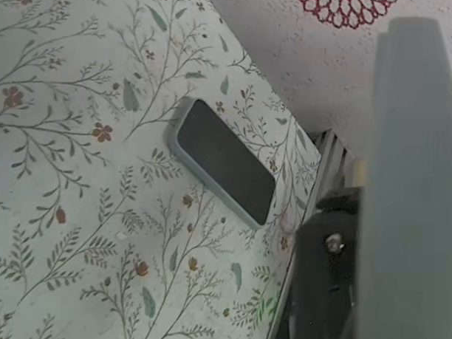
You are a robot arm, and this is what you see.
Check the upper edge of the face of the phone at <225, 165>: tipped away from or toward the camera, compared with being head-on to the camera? Away
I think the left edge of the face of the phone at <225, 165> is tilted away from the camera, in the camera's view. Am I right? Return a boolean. False
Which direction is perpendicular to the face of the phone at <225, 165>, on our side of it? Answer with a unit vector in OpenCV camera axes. [0.71, -0.30, -0.64]
